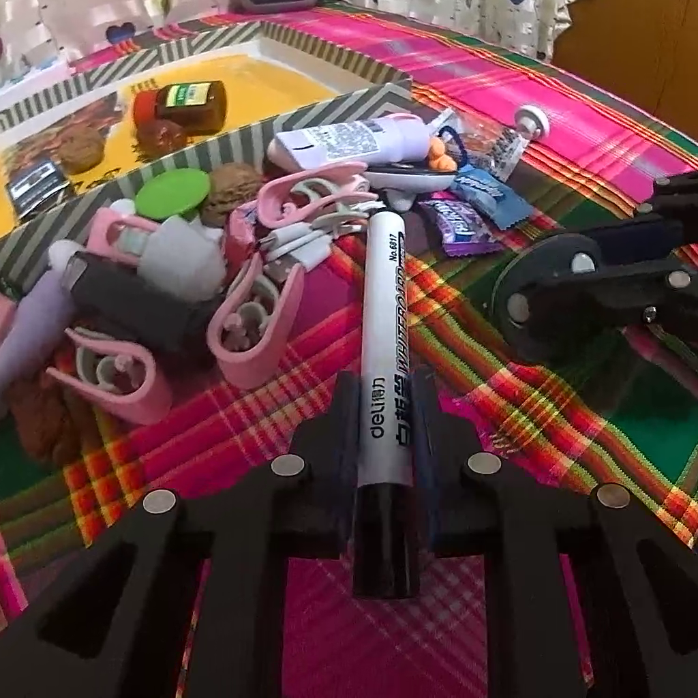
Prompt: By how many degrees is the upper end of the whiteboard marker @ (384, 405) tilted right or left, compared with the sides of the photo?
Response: 1 deg right

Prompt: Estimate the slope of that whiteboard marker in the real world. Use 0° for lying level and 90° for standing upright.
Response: 3 deg

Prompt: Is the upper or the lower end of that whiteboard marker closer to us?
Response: Lower

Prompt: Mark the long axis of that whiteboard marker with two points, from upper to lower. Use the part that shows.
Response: (387, 208) and (380, 599)

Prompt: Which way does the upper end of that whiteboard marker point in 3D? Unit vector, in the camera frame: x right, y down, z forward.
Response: x=0.07, y=-0.81, z=0.58

